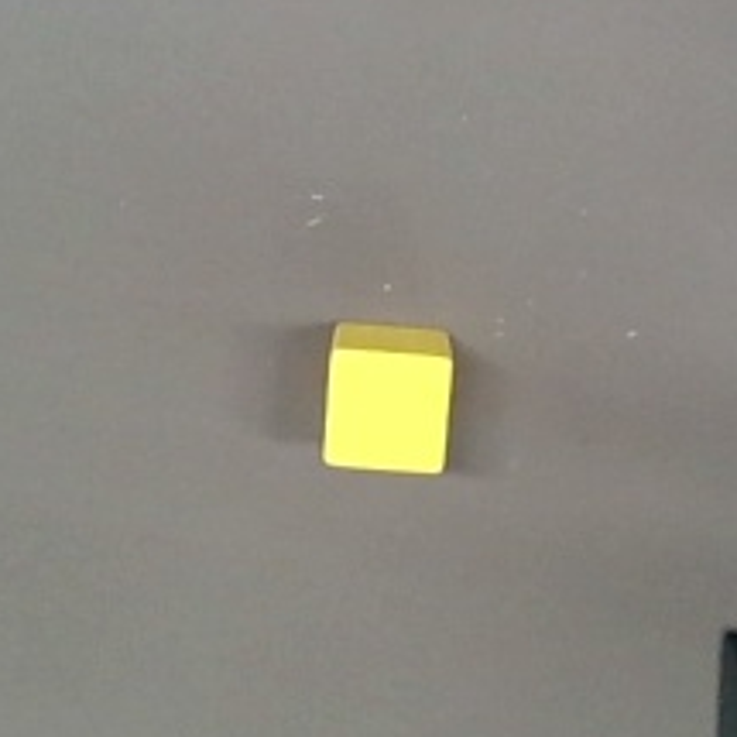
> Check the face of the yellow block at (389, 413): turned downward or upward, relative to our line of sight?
downward
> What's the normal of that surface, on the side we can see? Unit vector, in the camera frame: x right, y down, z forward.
[-0.02, 0.22, -0.98]
